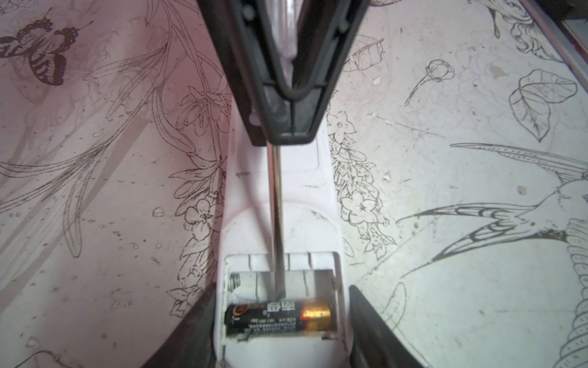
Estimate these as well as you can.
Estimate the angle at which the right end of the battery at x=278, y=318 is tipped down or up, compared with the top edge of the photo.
Up by 3 deg.
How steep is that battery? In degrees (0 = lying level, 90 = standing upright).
5 deg.
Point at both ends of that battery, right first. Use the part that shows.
x=331, y=315 and x=224, y=320
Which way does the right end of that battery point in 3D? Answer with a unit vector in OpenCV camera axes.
x=0.99, y=0.01, z=0.15
